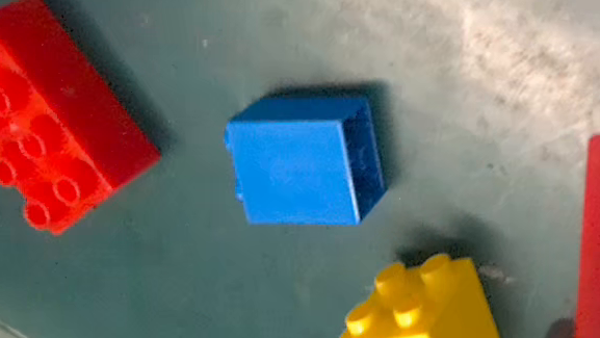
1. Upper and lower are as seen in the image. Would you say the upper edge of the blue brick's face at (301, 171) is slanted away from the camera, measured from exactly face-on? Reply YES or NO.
NO
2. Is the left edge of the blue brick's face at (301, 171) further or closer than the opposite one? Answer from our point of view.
Further.
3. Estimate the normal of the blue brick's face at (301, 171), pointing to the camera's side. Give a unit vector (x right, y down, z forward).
x=-0.52, y=0.45, z=-0.72
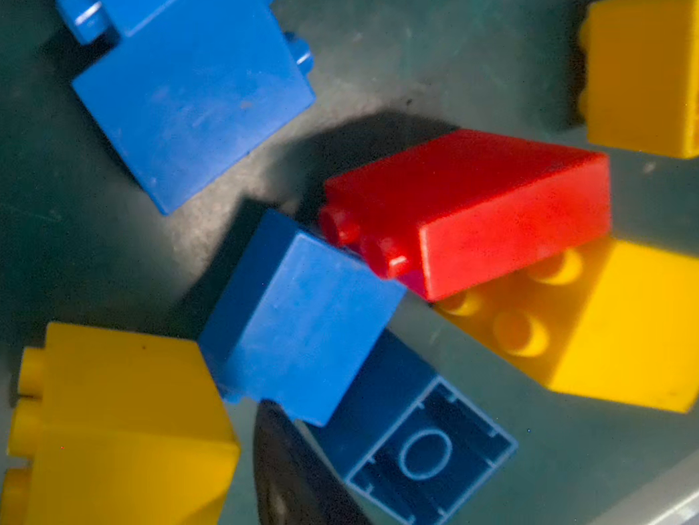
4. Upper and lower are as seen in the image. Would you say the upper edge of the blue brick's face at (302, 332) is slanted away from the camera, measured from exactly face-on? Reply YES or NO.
NO
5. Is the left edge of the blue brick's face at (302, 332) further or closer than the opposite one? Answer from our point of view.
Closer.
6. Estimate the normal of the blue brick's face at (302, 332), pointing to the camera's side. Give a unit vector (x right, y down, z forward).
x=0.51, y=0.40, z=-0.76
